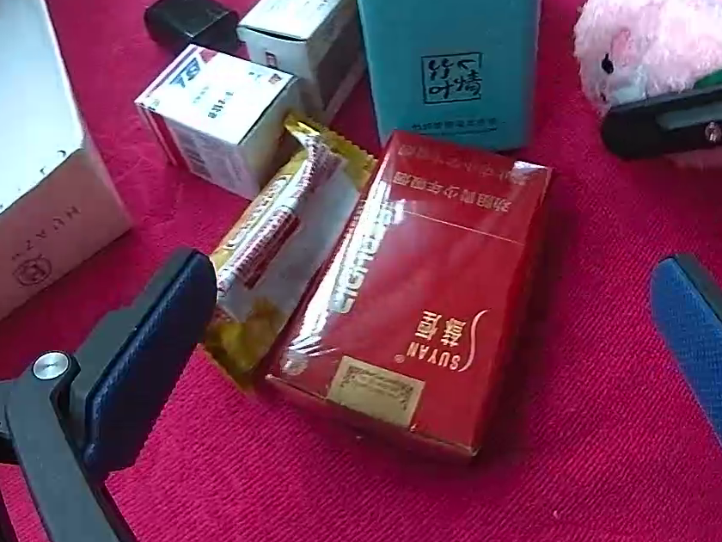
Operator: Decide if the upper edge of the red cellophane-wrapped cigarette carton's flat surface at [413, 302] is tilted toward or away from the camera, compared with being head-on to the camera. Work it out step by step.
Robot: Normal (right, down, forward): x=-0.10, y=-0.43, z=-0.90
Result: away
